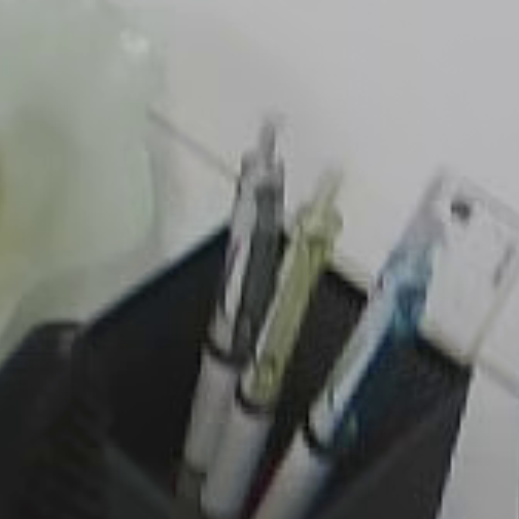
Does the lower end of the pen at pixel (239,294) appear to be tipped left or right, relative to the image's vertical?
Left

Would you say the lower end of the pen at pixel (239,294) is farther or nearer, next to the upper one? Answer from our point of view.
Farther

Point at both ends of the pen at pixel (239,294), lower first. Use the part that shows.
(197,477) and (279,120)

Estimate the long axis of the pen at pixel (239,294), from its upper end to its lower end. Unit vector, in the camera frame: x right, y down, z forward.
[-0.21, 0.93, 0.30]

